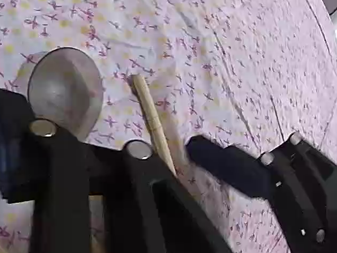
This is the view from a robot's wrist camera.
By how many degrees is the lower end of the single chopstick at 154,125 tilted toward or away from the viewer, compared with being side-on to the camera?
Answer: Away from the viewer by 6 deg
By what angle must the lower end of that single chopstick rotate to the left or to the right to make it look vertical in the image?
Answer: Turn it to the left by 20 deg
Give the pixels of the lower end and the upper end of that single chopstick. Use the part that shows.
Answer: 171,176 and 134,74
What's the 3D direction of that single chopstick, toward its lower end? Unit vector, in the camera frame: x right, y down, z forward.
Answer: [0.41, 0.90, 0.12]
